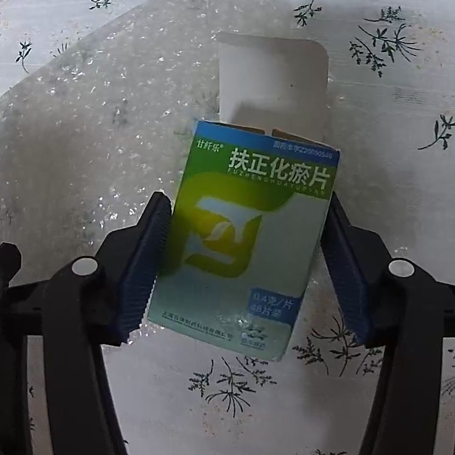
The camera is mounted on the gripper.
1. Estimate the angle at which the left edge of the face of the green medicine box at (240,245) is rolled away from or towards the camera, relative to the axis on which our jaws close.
11 degrees away from the camera
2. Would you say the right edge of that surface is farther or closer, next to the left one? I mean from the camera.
Closer
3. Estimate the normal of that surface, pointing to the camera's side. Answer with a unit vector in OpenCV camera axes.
x=-0.24, y=0.08, z=-0.97
